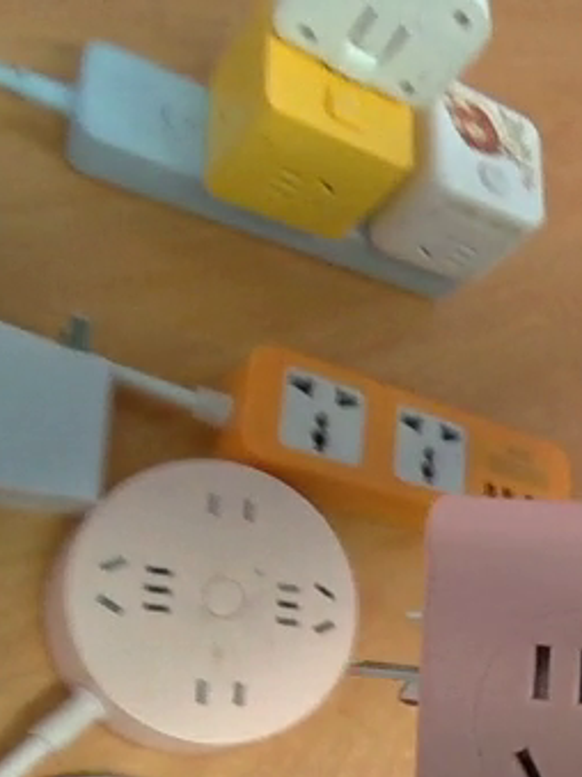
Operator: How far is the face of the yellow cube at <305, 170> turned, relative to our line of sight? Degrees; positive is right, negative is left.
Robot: -6
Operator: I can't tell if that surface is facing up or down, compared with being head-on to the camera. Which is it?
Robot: Down
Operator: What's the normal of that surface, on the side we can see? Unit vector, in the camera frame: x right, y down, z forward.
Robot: x=-0.05, y=0.90, z=-0.44
